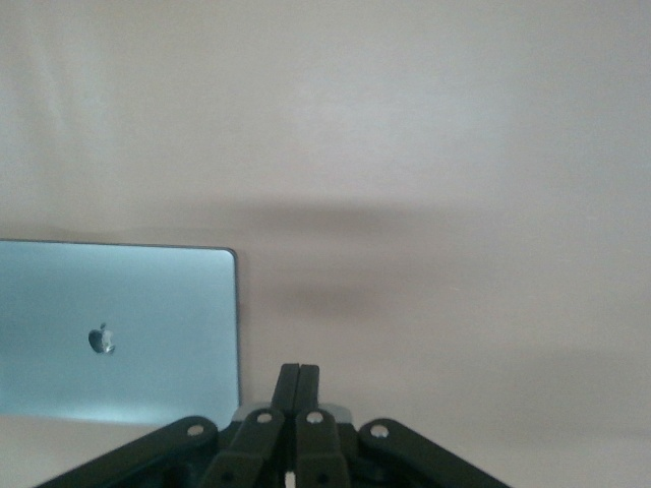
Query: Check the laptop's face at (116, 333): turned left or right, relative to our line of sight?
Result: left
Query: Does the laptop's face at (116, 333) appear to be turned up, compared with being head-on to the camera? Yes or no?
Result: no
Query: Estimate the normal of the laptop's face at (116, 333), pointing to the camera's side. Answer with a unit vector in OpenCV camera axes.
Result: x=-0.07, y=0.20, z=-0.98
